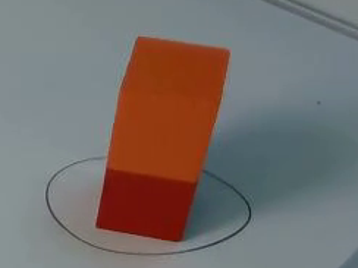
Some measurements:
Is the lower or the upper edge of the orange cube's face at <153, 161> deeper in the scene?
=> lower
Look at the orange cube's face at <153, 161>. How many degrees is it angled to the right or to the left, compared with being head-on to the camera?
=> left by 10°
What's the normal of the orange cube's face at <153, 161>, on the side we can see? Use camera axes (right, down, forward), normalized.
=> (-0.11, 0.62, -0.78)
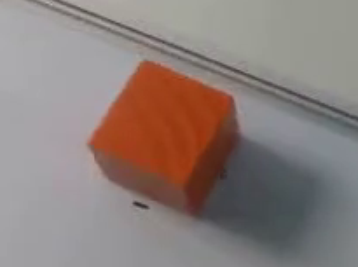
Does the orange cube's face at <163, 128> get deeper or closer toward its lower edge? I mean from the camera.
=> closer
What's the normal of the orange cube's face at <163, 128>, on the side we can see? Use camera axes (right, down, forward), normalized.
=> (-0.10, -0.33, -0.94)
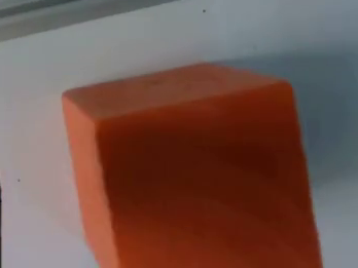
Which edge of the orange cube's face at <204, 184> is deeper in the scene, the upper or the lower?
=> lower
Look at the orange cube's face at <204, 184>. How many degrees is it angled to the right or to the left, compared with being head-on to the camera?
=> right by 20°
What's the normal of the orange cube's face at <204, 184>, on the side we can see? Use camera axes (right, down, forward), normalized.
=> (0.30, 0.17, -0.94)
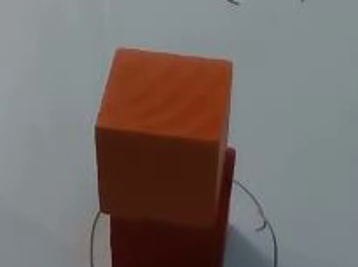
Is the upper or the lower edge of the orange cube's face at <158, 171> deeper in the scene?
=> lower
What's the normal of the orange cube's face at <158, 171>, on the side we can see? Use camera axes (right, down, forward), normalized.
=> (-0.16, 0.65, -0.75)
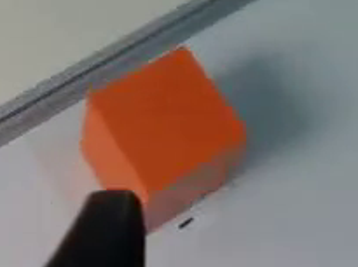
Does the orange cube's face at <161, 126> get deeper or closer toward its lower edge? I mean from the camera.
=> closer
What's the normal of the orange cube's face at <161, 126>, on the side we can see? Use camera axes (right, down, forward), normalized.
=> (0.13, -0.44, -0.89)
